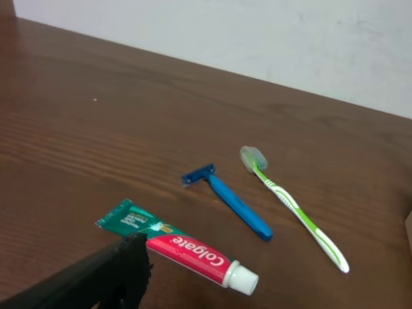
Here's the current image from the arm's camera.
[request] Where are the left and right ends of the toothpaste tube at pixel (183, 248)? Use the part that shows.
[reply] (109, 205) and (254, 288)
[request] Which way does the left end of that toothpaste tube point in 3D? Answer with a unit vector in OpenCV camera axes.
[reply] x=-0.78, y=-0.36, z=0.50
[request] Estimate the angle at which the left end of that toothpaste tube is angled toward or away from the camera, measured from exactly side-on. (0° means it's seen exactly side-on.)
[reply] Away from the camera by 27°.
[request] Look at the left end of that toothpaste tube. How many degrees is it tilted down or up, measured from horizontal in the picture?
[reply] Up by 30°.
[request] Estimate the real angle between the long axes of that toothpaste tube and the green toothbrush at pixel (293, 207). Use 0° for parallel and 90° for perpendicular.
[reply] 26°.
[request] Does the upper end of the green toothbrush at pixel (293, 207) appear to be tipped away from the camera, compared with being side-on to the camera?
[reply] Yes.
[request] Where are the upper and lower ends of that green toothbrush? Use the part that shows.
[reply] (240, 149) and (350, 269)
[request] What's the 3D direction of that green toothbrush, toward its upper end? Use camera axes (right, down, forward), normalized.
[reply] x=-0.43, y=-0.58, z=0.69
